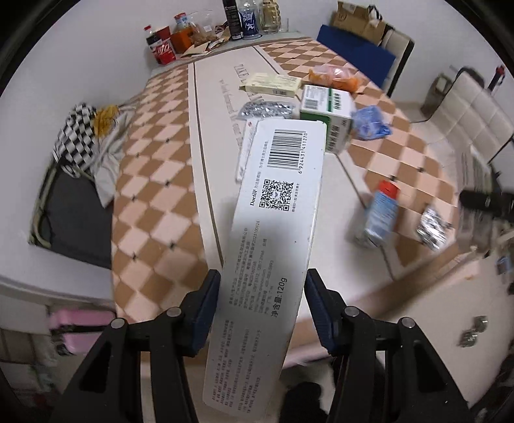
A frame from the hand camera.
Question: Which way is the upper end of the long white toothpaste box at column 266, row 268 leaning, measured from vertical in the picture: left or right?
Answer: right

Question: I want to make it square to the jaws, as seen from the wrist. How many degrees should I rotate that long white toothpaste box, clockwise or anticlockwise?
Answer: turn it anticlockwise by 12°

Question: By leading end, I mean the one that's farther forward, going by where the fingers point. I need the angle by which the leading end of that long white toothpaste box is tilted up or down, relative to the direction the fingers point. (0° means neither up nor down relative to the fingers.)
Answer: up by 62°

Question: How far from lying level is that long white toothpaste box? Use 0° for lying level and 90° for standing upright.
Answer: 6°

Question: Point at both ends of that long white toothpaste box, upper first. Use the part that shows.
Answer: column 293, row 116 and column 233, row 416

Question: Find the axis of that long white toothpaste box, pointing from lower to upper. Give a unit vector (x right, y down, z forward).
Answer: [0.20, -0.94, 0.26]

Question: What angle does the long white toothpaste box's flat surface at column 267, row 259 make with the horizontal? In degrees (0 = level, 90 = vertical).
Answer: 9°

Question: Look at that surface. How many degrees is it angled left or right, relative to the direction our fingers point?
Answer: left by 18°

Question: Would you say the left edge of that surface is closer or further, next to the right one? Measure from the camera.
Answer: further

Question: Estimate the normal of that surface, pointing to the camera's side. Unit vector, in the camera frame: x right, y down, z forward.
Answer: [-0.26, -0.32, -0.91]

